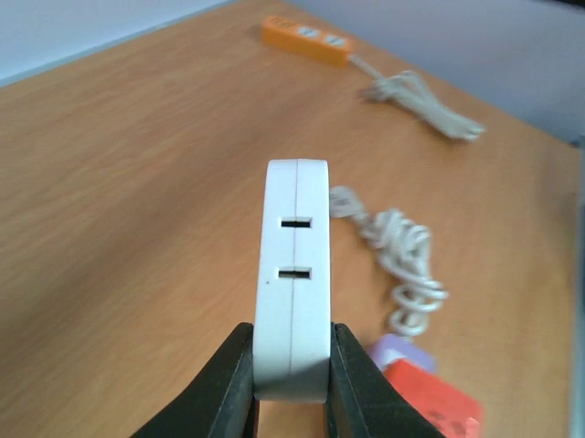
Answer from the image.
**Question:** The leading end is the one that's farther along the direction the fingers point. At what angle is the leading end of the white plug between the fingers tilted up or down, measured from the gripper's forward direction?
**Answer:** 39° up

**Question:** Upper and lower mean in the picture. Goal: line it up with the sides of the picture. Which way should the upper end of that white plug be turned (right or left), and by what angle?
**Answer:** turn it 1° left

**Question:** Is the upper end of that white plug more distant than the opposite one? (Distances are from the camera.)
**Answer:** yes

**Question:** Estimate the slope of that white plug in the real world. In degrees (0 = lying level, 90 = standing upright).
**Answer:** 13°

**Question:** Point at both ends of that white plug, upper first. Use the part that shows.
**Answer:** (x=296, y=159) and (x=292, y=401)

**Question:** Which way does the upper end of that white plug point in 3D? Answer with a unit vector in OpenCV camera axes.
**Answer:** [0.02, -0.91, 0.41]

